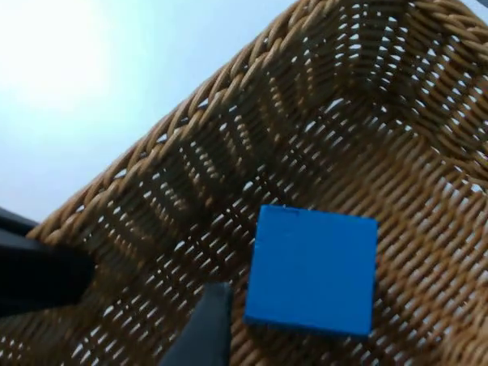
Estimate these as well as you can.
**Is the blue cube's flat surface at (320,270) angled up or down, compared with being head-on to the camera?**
Up.

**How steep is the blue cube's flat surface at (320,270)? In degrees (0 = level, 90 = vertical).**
8°.

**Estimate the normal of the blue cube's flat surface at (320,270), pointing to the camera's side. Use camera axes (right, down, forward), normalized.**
x=-0.10, y=-0.42, z=-0.90

